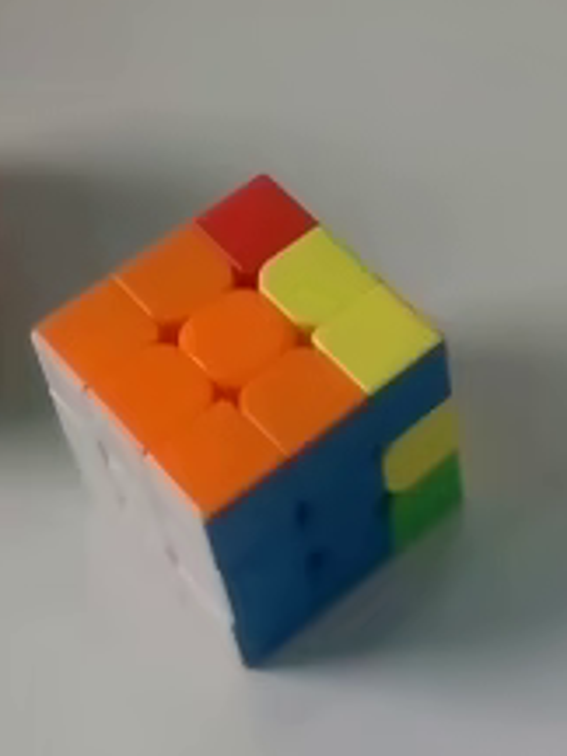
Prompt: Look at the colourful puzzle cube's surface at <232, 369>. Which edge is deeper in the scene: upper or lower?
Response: Upper.

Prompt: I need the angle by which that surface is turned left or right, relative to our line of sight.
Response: Left by 10°.

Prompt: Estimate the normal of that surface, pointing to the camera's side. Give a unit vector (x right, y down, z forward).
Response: (-0.12, -0.57, -0.81)

